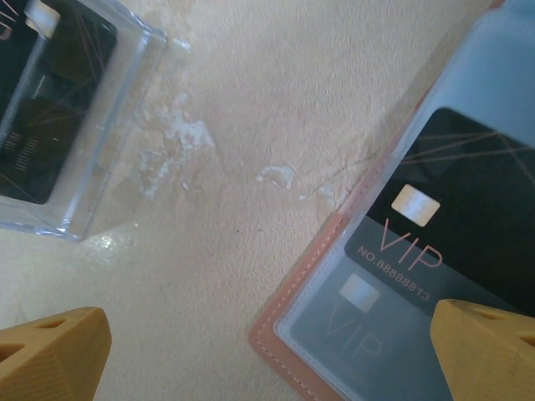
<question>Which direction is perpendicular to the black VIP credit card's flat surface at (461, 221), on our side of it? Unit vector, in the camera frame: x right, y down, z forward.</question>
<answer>(-0.36, -0.13, -0.93)</answer>
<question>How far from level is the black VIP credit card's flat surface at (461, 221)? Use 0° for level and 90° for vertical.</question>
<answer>4 degrees</answer>
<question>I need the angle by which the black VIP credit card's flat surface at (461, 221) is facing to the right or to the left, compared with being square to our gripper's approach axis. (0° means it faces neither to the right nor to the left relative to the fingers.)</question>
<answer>left by 25 degrees</answer>
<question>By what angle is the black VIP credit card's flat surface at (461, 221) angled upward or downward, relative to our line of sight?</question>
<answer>up by 4 degrees</answer>
